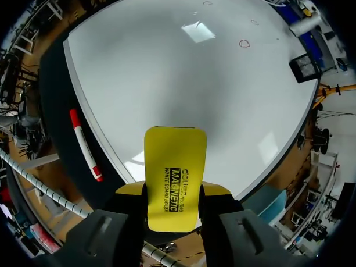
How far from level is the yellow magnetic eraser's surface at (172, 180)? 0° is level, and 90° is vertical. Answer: 4 degrees
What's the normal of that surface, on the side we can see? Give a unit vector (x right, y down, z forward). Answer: (0.03, 0.05, -1.00)
